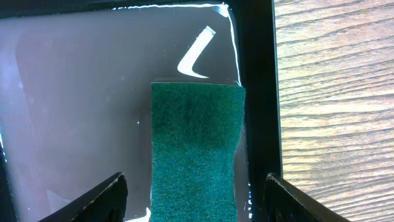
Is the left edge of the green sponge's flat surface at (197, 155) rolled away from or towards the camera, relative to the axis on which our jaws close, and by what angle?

3° towards.

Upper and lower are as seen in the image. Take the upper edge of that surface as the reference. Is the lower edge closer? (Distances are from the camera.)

No.

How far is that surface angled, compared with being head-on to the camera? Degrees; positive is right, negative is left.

3

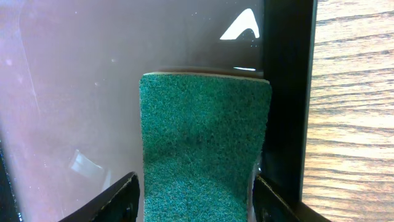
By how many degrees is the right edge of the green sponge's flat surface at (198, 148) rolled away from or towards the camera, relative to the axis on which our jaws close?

3° towards.

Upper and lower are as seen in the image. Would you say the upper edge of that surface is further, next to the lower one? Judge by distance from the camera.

No.

